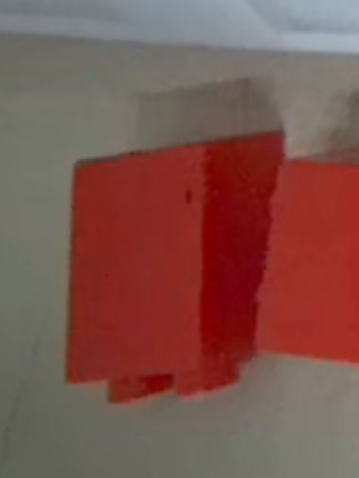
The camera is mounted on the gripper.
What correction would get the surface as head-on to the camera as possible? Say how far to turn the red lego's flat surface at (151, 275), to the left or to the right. Turn it right by 54 degrees
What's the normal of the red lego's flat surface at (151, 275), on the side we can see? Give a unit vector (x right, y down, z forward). x=-0.80, y=0.09, z=-0.60
